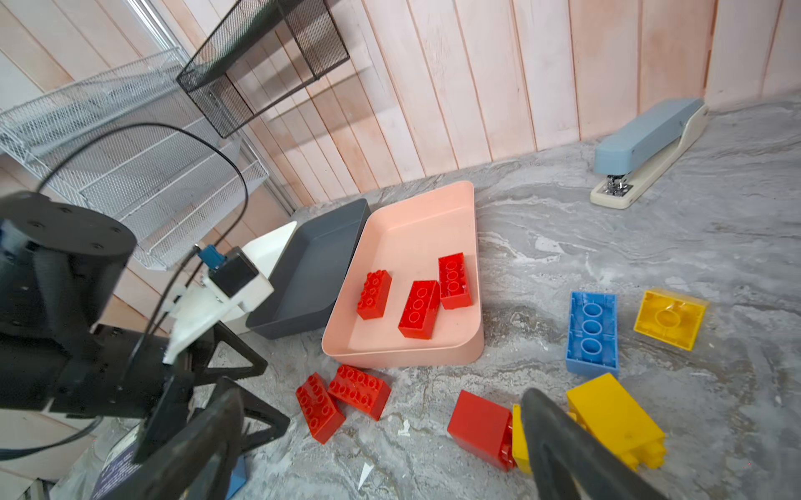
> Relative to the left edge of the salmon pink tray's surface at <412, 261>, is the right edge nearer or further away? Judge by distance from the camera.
Nearer
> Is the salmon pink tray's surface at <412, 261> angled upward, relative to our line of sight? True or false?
True
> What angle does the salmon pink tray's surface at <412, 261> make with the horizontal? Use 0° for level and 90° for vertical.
0°
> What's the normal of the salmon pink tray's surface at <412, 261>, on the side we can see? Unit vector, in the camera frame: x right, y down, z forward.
[-0.42, -0.71, -0.57]
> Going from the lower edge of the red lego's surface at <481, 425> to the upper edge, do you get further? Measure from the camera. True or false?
True
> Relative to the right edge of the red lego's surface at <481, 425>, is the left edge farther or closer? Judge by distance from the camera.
Farther
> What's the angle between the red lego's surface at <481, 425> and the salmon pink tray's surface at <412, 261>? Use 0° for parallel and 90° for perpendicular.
0°
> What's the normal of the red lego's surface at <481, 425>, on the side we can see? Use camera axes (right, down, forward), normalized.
[-0.42, -0.71, -0.57]
